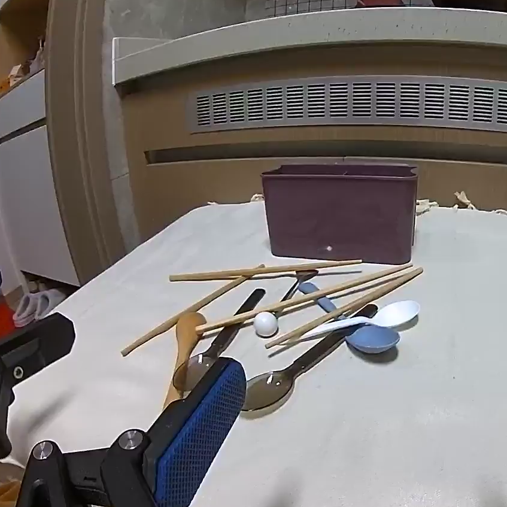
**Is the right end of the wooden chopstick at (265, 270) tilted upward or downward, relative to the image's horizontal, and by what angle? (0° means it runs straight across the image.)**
5° upward

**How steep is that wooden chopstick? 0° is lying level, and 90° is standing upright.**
3°

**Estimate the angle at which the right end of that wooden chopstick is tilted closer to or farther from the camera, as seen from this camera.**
14° closer to the camera

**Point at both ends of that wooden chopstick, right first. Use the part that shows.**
(361, 261) and (169, 279)

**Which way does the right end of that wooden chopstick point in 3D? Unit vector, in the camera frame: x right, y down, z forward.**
(0.96, -0.09, -0.26)

